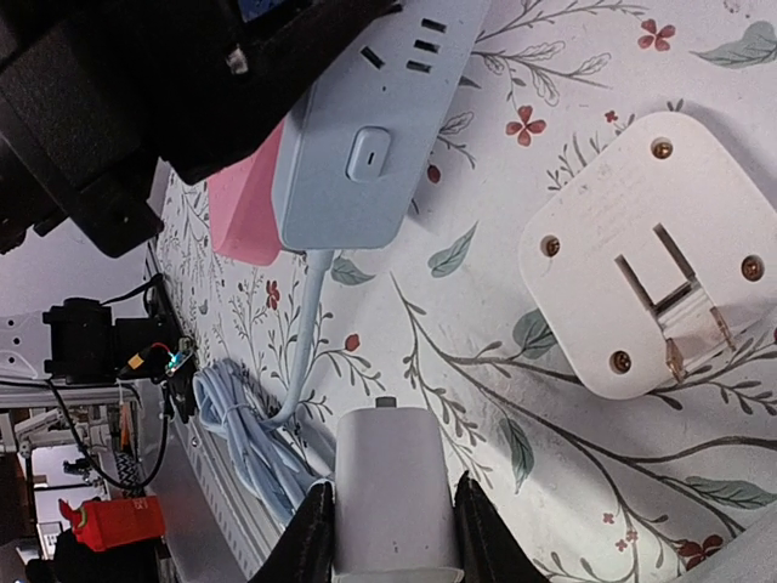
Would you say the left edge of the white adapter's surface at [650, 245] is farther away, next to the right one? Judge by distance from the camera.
Yep.
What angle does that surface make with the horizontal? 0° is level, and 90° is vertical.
0 degrees.
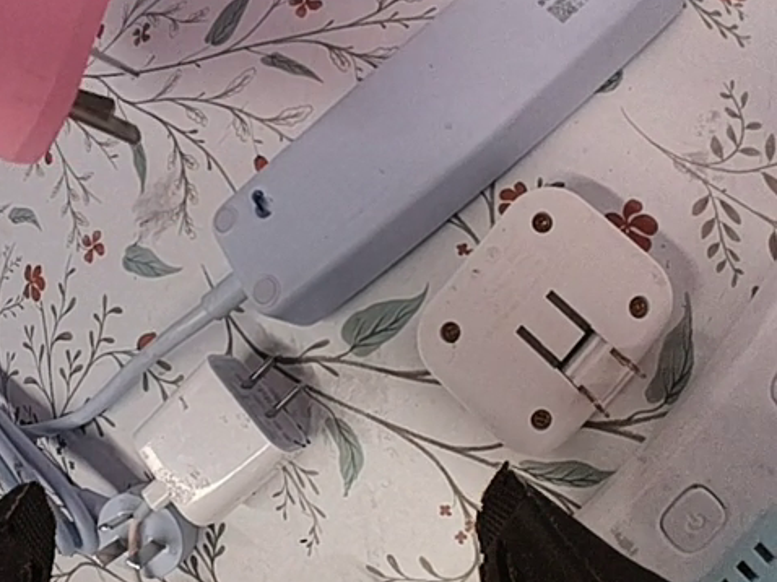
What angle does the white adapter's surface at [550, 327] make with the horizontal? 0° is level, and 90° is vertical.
0 degrees.
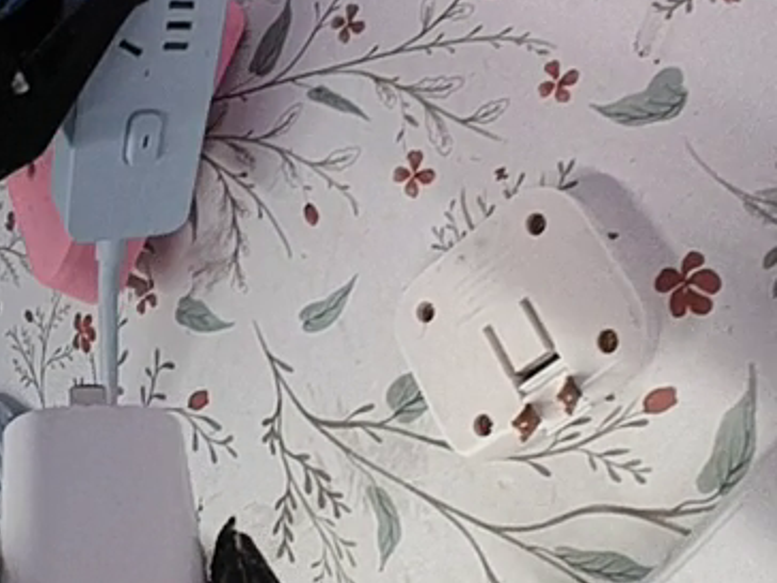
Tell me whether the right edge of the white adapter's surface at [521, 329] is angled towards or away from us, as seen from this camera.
Towards.
